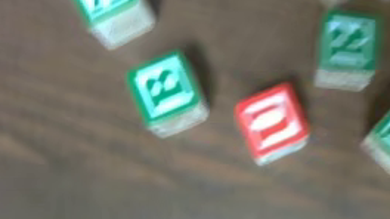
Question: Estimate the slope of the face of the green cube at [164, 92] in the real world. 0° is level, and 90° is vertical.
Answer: 1°

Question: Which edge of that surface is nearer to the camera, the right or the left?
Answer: The right edge

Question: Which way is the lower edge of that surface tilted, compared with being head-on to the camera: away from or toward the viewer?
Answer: Toward the viewer

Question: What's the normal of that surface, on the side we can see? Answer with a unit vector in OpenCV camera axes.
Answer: [-0.21, -0.21, -0.96]

